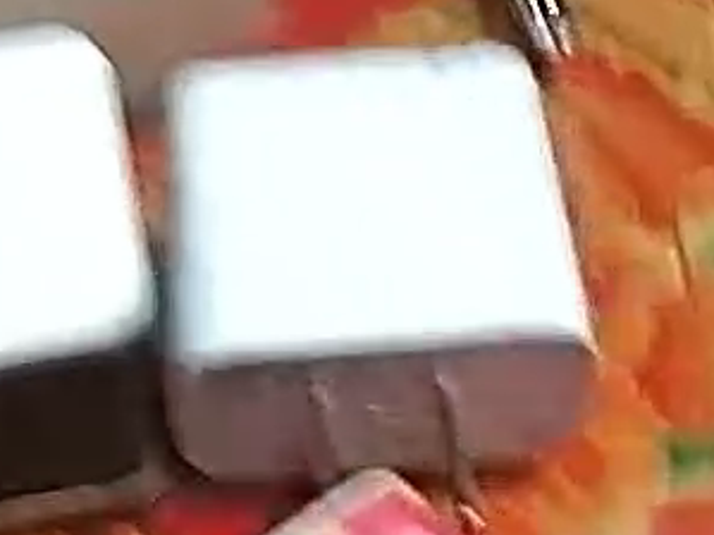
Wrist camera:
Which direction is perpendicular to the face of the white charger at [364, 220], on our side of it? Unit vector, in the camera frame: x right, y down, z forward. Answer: (0.03, -0.63, -0.78)
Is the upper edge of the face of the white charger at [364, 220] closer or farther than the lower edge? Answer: Farther.
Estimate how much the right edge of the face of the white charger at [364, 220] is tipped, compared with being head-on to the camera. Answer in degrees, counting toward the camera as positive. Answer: -3
